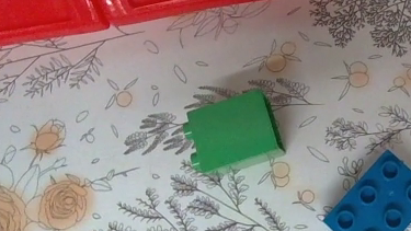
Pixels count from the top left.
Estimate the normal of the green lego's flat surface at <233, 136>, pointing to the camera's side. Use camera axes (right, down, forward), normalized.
x=-0.28, y=-0.16, z=-0.94

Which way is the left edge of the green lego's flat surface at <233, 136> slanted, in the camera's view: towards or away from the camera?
Away

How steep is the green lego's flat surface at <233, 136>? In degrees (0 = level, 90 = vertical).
0°

